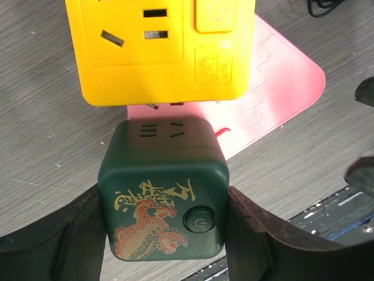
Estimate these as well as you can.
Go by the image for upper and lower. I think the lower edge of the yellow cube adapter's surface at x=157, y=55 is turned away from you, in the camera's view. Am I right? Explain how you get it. Normal (right, down, forward): x=0.10, y=0.43, z=-0.90
Result: yes
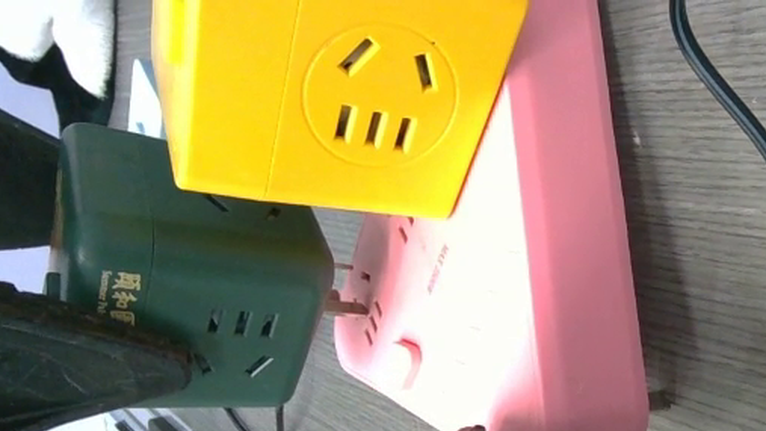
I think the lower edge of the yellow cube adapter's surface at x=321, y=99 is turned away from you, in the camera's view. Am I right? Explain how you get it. Normal (right, down, forward): x=0.20, y=0.56, z=-0.81
Result: yes
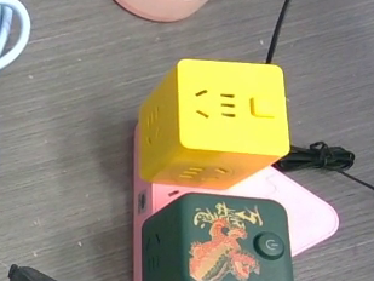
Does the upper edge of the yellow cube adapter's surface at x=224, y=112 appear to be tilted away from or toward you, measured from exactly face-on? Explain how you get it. Normal (right, down, forward): x=0.40, y=-0.40, z=-0.82
Result: away from me
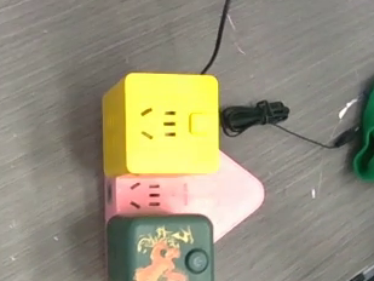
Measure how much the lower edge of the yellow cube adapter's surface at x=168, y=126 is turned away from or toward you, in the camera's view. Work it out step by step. Normal (right, down, forward): x=0.38, y=-0.10, z=-0.92
Result: 8° toward me
